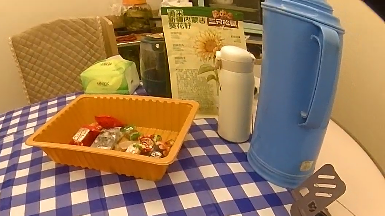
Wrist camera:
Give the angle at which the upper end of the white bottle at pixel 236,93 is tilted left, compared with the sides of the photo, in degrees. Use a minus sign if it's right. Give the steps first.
Ends: upper 235,46; lower 233,142
Result: -1
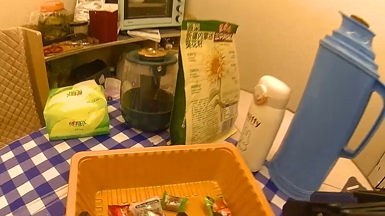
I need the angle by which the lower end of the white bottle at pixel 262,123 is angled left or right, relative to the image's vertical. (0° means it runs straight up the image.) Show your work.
Ends: lower 246,169; upper 275,77
Result: 18 degrees left
